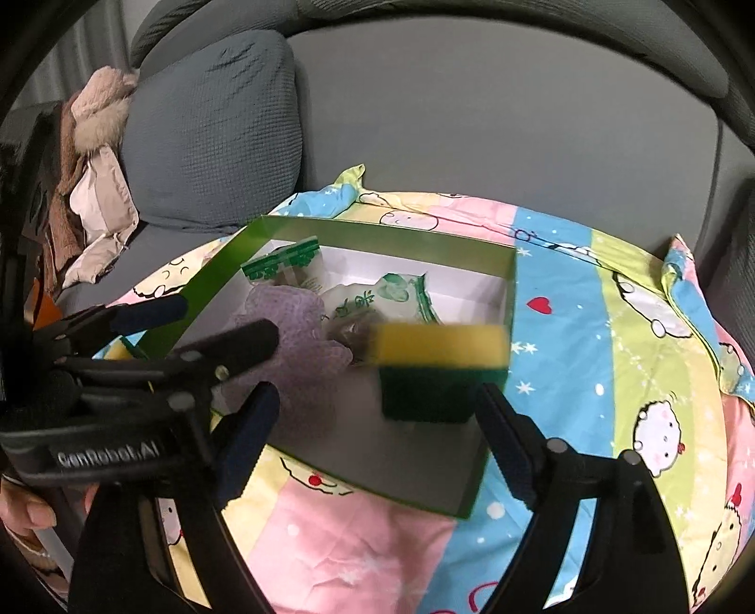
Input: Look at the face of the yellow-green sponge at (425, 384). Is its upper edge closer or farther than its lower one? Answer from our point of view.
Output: Closer
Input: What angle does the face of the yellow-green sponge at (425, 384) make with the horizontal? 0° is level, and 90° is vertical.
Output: 90 deg
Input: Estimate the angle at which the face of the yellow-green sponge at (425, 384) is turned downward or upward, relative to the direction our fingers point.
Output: Downward by 32 deg
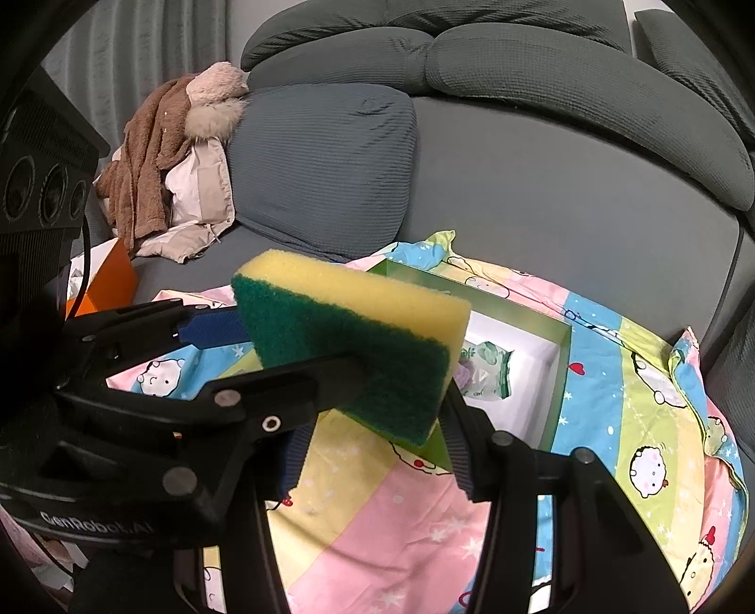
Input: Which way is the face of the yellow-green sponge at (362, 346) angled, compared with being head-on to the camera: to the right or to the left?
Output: To the left
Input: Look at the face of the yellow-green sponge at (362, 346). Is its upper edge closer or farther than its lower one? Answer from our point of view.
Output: Closer
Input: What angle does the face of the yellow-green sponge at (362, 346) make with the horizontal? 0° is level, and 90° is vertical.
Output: 88 deg
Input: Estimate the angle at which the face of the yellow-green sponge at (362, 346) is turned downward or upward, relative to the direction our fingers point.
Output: Downward by 20 deg
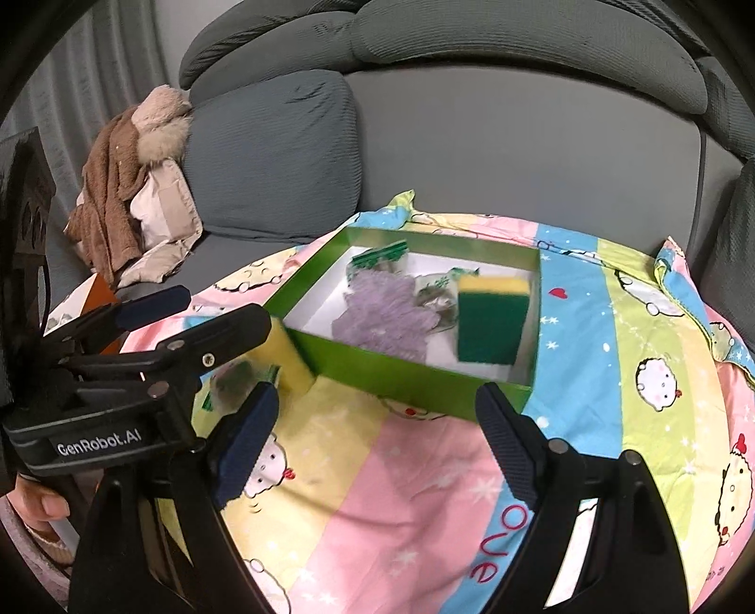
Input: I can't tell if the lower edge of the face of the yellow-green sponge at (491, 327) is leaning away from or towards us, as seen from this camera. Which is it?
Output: Away from us
